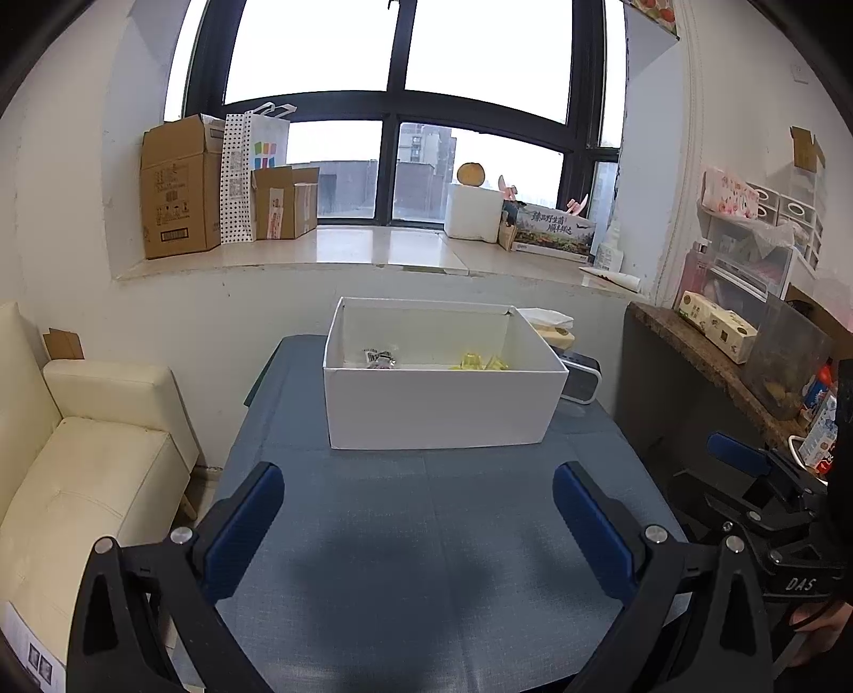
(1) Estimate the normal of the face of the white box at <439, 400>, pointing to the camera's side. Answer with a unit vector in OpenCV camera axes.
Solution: x=0.13, y=0.49, z=-0.86
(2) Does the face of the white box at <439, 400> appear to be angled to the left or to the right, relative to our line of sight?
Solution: Right.
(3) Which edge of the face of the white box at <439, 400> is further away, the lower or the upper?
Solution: Lower.
